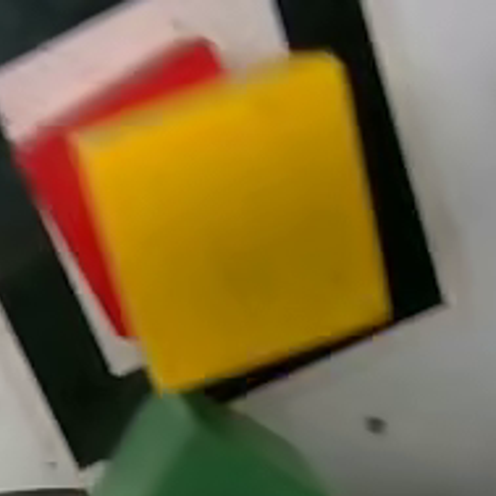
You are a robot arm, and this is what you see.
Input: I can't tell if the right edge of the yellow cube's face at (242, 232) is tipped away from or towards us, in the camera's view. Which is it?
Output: Away
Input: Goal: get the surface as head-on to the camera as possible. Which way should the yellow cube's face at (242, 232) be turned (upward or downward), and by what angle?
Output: Turn it up by 7°
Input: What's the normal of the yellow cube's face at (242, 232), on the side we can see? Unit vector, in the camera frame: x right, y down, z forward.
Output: x=0.21, y=0.13, z=-0.97
